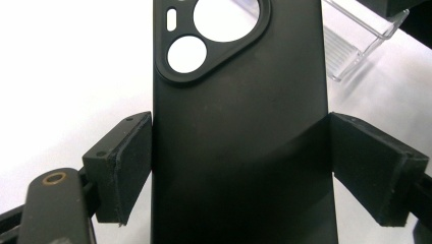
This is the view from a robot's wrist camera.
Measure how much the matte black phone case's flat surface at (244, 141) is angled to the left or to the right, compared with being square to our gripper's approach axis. 2 degrees left.
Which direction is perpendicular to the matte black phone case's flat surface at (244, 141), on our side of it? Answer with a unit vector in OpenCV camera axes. (-0.03, -0.08, -1.00)
